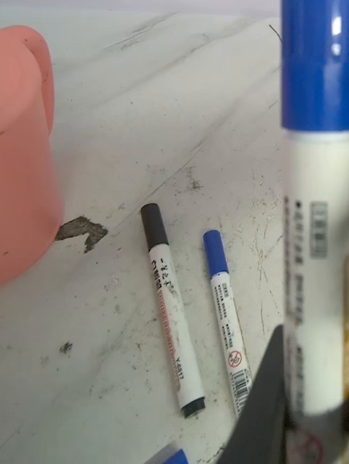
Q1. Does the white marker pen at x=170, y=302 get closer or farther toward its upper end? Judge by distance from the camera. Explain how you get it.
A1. Ends: upper x=148, y=204; lower x=195, y=413
Axis, lower to upper (right, down, forward): [-0.25, -0.84, 0.49]
Result: Farther

